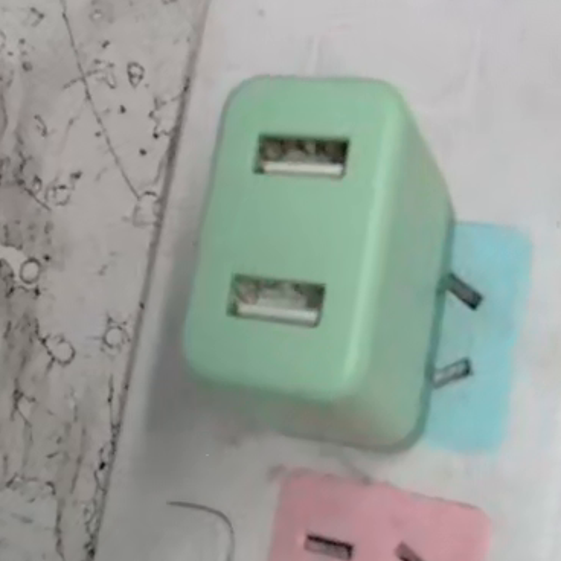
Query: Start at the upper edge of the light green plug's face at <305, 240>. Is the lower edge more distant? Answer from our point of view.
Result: No
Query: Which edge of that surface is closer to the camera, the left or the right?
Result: The right edge
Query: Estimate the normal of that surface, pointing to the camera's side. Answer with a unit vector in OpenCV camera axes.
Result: (-0.27, -0.22, -0.94)
